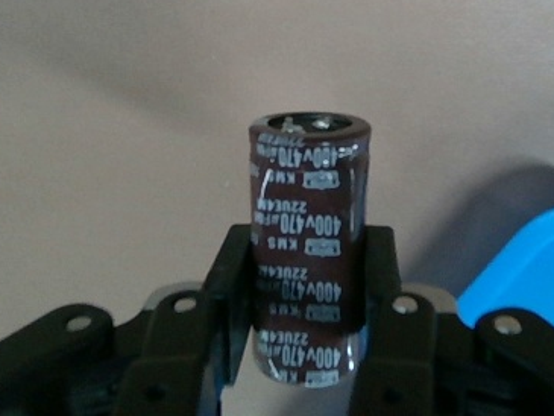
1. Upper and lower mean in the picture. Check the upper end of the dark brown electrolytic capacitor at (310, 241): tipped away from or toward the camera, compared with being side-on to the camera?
Toward.
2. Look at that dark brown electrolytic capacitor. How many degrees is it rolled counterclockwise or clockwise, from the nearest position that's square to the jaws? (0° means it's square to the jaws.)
Clockwise by 2°.
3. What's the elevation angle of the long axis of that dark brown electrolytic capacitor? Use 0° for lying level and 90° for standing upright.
8°.
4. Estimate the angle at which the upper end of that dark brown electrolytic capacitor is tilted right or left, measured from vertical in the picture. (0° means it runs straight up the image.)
0°.
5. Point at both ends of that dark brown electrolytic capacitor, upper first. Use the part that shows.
(310, 112) and (309, 386)
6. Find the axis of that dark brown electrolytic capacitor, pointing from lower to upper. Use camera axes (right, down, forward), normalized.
x=-0.02, y=-0.93, z=-0.36
